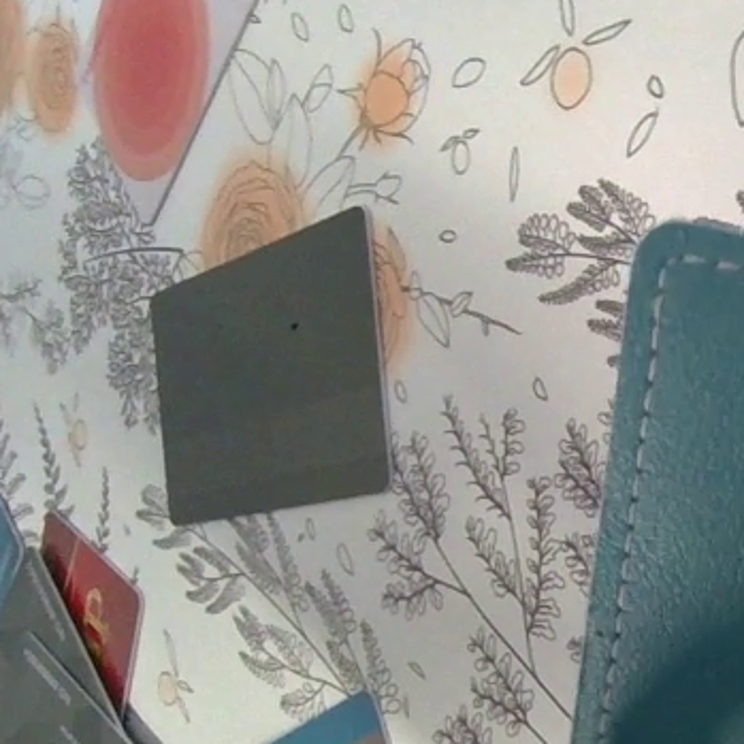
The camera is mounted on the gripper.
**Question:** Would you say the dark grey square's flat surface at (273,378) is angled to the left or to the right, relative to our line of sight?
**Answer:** left

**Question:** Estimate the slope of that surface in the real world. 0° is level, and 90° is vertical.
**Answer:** 1°

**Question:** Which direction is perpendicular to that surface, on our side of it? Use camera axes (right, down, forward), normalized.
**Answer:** [-0.85, -0.05, -0.52]

